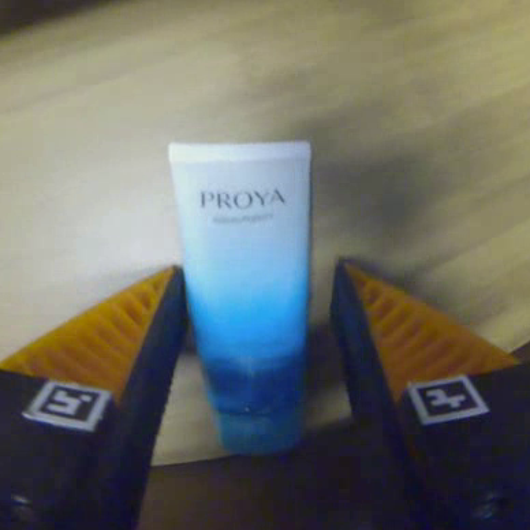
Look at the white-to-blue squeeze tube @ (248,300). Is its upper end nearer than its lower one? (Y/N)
Y
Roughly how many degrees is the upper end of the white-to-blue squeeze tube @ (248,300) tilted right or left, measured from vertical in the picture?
left by 5°
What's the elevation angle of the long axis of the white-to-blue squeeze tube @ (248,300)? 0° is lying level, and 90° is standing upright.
14°
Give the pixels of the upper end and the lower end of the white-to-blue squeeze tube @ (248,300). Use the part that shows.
(235,142) and (264,453)
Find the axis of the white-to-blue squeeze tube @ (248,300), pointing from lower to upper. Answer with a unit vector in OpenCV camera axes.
(-0.06, -0.91, -0.41)
